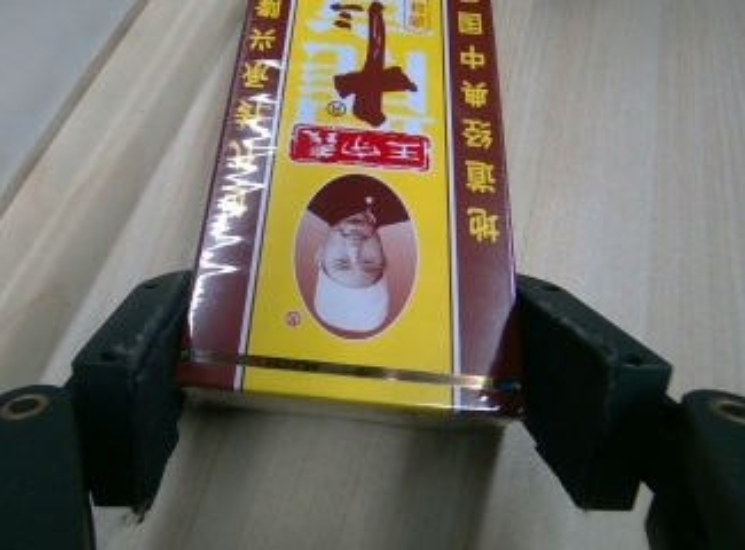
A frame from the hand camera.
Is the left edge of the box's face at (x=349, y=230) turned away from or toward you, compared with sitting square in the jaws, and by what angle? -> 0°
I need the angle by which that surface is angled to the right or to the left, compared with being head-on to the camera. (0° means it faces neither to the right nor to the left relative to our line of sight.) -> 5° right
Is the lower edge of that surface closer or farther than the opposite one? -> Closer
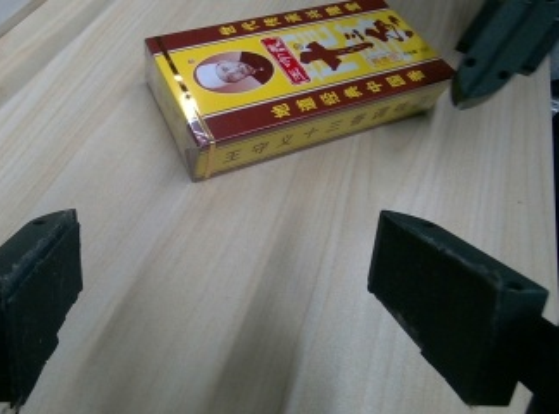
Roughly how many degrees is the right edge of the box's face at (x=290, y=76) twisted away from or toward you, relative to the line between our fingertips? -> 5° away
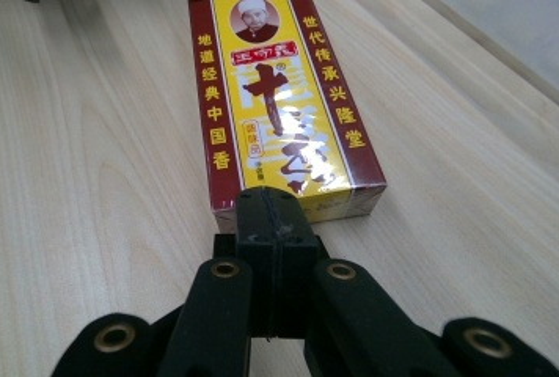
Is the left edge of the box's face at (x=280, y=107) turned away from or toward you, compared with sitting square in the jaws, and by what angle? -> 7° away
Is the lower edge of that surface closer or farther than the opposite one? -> Closer
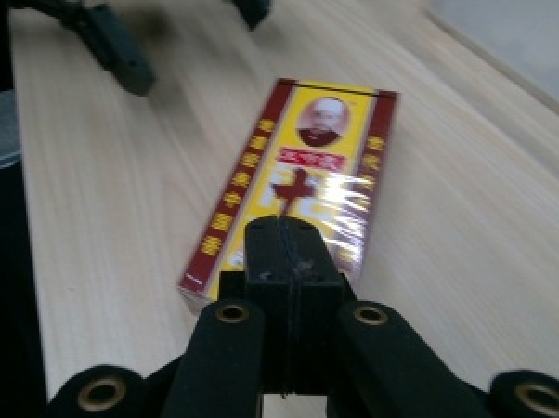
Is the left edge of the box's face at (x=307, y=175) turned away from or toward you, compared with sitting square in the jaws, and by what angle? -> 8° away
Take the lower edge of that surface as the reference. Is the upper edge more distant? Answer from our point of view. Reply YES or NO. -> YES
